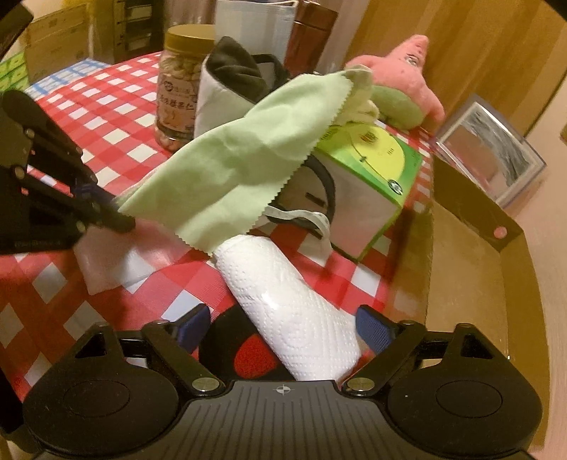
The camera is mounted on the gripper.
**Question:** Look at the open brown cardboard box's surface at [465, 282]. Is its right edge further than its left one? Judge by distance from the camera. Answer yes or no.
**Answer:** Yes.

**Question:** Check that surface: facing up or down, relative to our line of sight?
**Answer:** Up.

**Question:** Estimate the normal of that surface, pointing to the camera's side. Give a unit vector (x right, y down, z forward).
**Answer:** x=0.26, y=-0.61, z=-0.75

